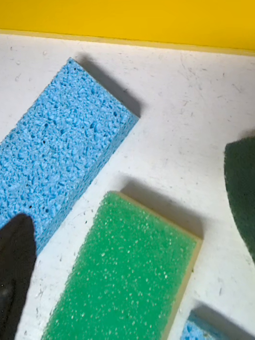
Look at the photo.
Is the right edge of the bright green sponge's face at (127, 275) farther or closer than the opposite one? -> Closer.
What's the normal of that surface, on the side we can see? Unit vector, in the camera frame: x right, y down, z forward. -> x=-0.39, y=-0.06, z=-0.92
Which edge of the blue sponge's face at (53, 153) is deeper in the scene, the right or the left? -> The left edge.
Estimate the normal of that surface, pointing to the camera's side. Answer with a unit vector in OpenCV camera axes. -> x=-0.40, y=-0.06, z=-0.91
